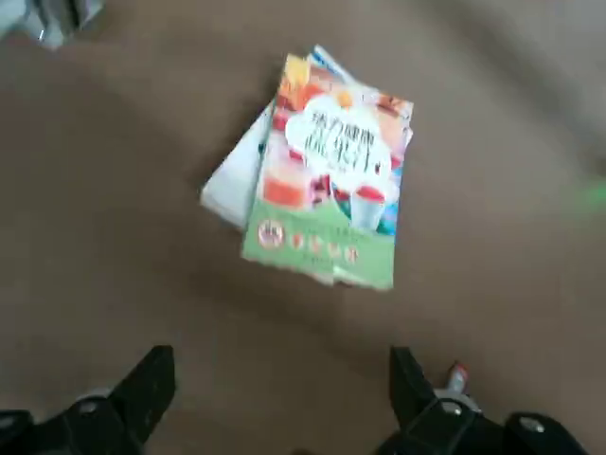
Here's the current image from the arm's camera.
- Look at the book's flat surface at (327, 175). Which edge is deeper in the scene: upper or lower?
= the upper edge
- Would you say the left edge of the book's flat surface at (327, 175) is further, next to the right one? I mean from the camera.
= no
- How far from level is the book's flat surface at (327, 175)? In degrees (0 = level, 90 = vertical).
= 6 deg
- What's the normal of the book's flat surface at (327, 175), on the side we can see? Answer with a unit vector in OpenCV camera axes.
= (0.30, -0.20, -0.93)
